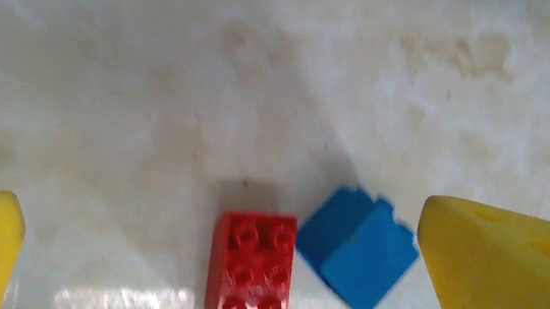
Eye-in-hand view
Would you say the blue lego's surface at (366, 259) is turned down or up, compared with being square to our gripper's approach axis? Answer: up
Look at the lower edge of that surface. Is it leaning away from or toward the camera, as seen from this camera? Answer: away
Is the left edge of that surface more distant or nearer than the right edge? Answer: nearer
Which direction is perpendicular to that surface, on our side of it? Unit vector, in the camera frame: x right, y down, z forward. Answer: x=0.37, y=0.13, z=-0.92
